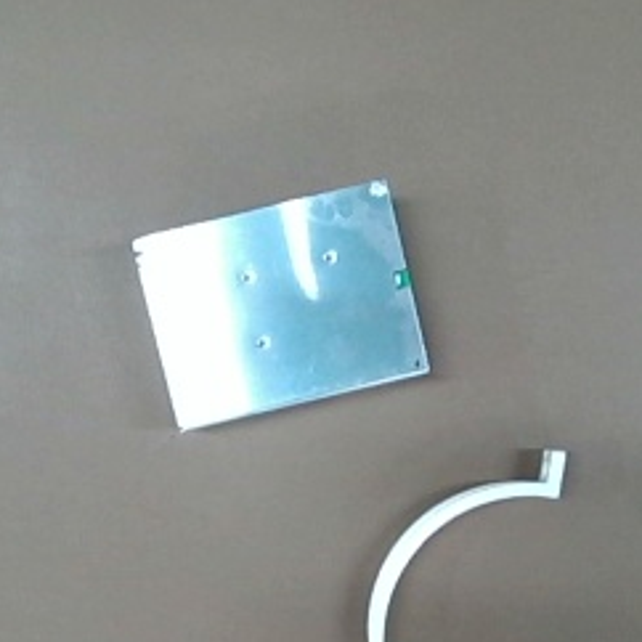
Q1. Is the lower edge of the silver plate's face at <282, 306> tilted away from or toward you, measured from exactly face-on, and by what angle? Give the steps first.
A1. Normal (right, down, forward): x=0.03, y=-0.03, z=-1.00
Result: Toward me by 3 degrees.

